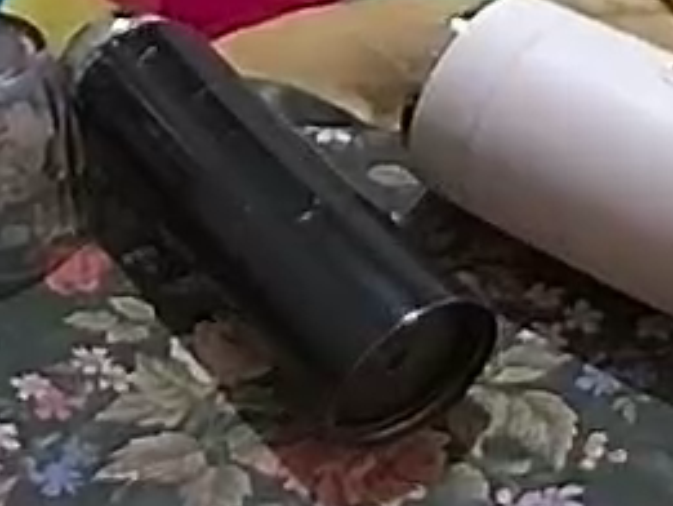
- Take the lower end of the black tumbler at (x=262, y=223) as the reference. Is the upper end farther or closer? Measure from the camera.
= farther
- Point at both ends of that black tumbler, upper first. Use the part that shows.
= (x=88, y=30) and (x=443, y=408)
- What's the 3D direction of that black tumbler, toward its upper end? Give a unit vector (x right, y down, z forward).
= [-0.55, -0.59, 0.60]
